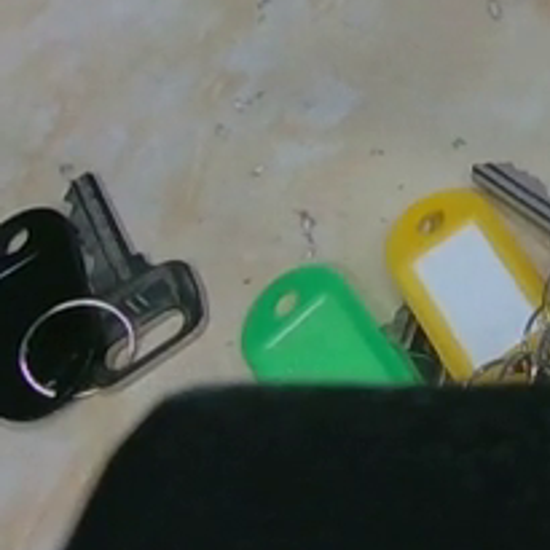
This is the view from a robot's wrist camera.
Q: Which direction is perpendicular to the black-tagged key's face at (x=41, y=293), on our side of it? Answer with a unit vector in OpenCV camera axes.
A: (-0.51, -0.45, -0.73)
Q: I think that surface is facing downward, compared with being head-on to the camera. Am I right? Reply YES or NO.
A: NO
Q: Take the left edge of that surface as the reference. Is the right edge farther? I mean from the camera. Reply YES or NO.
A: NO
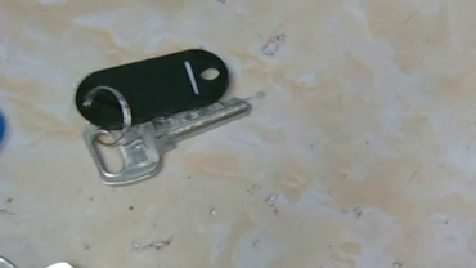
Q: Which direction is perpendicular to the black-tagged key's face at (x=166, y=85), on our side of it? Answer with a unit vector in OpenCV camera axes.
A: (-0.10, -0.54, -0.84)
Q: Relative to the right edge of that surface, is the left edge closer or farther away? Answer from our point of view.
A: Farther away
